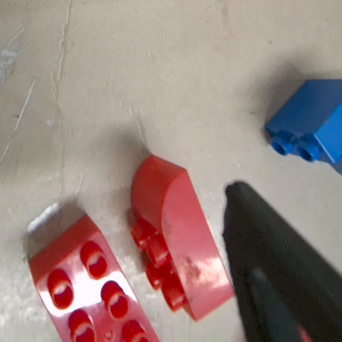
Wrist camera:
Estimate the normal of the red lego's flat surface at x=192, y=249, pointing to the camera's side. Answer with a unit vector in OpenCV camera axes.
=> x=0.43, y=0.20, z=-0.88
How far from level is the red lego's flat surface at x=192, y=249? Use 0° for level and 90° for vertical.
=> 2°.
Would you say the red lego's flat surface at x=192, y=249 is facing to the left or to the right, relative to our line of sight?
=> Right.
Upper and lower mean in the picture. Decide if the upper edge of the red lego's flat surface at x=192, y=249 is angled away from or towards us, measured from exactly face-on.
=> Towards.
